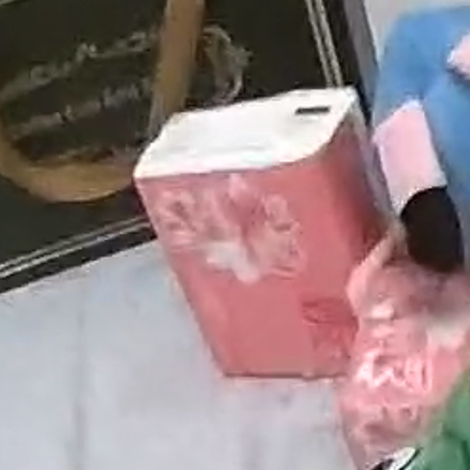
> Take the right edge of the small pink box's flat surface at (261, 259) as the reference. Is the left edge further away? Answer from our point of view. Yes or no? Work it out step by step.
Normal (right, down, forward): x=-0.38, y=0.59, z=-0.71
Result: yes
